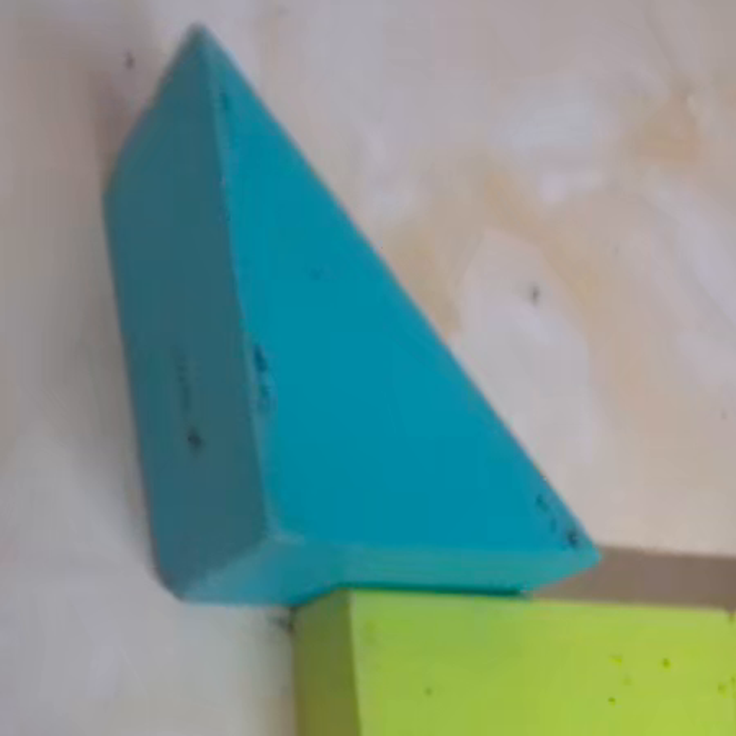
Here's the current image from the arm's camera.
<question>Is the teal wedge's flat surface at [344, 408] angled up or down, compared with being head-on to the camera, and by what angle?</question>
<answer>up by 21°</answer>
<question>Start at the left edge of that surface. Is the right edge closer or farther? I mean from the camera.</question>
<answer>farther</answer>
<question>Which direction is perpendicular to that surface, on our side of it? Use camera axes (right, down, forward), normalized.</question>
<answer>x=0.48, y=-0.33, z=-0.81</answer>
